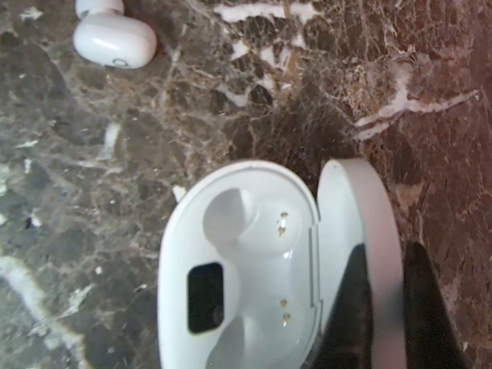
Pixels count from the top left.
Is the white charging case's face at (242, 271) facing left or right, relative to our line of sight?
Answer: Right.
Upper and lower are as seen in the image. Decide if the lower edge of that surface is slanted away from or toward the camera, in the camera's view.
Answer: Away.
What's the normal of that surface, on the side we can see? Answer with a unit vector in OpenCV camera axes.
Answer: (0.13, 0.15, -0.98)
